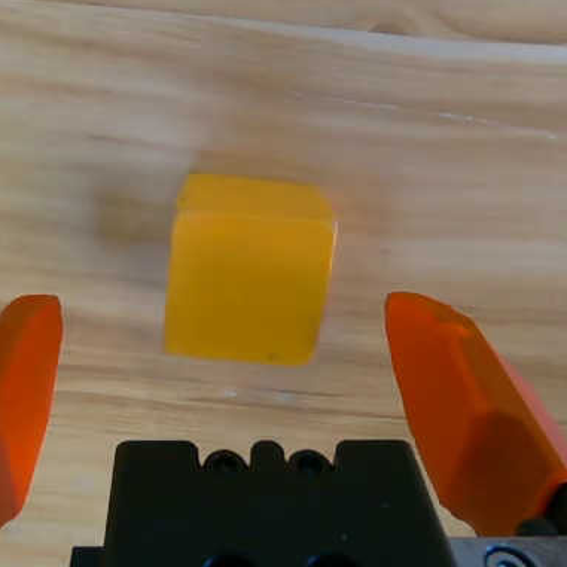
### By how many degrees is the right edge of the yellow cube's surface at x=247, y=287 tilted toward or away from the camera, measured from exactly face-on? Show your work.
Normal (right, down, forward): (0.08, 0.39, -0.92)
Result: Away by 2 deg.

